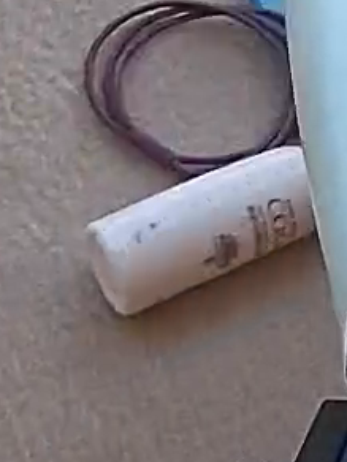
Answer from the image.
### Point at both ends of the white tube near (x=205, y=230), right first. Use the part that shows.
(x=315, y=184) and (x=96, y=277)

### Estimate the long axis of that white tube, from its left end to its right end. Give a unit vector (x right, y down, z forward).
[0.88, -0.37, 0.29]

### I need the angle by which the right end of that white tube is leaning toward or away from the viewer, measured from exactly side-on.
Away by 19 degrees

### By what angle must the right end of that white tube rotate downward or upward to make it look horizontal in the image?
Turn it down by 23 degrees

